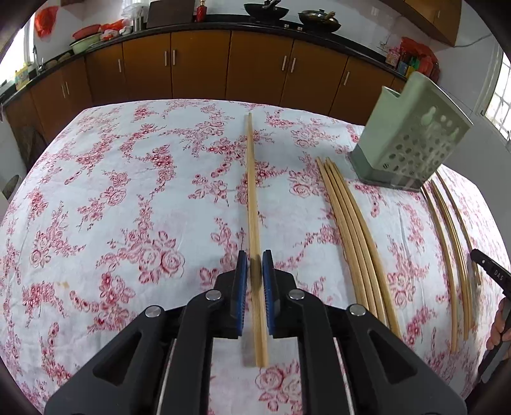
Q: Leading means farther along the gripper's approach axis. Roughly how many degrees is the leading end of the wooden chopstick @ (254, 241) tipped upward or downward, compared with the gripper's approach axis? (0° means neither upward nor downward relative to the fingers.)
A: 39 deg up.
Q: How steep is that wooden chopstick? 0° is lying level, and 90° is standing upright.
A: 0 deg.
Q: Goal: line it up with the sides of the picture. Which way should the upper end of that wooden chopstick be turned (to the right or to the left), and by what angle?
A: Turn it 3 deg right.
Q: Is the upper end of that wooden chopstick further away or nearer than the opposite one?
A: Further away.
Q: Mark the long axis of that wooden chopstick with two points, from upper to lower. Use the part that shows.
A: (248, 112) and (261, 367)
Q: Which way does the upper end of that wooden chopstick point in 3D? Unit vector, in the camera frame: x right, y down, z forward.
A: (-0.05, -0.81, 0.59)
